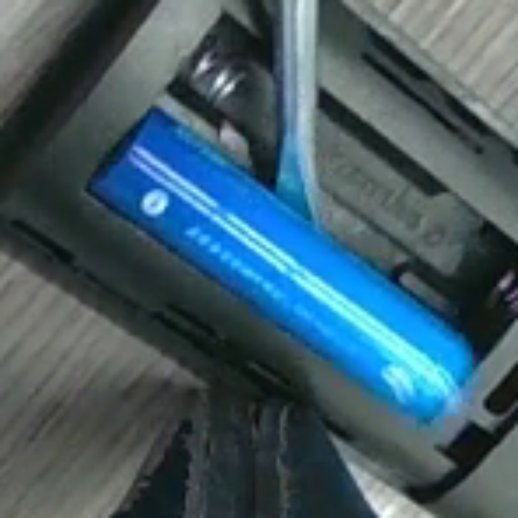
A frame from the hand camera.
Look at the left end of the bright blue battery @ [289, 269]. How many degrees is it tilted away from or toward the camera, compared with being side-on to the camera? 20 degrees toward
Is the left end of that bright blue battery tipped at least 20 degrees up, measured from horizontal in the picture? yes
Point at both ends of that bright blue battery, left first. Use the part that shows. [119, 146] and [460, 393]
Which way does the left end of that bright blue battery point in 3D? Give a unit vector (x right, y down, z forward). (-0.77, -0.56, -0.31)
